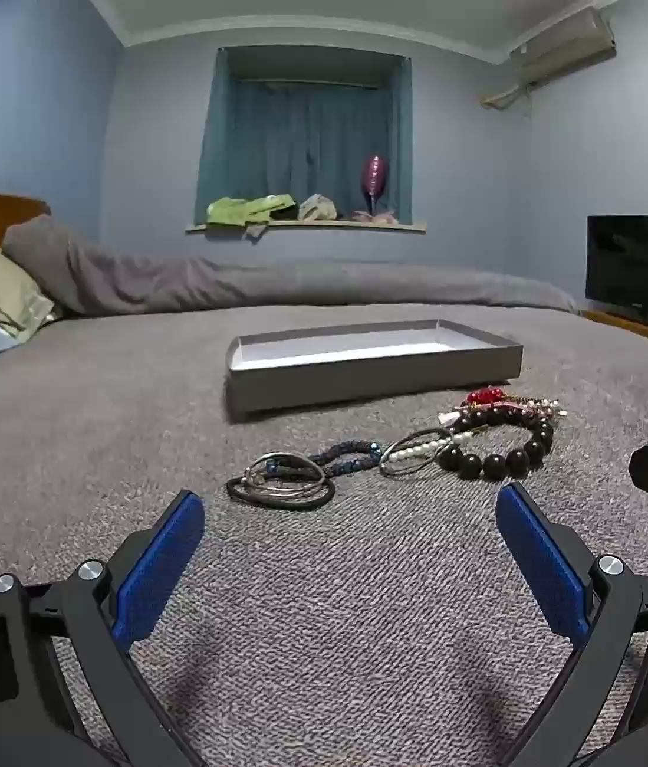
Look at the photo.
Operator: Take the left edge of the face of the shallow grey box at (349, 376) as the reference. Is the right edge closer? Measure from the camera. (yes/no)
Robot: No.
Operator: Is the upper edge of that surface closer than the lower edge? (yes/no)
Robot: Yes.
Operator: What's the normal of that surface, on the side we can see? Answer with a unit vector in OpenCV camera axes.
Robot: x=0.20, y=0.32, z=-0.92
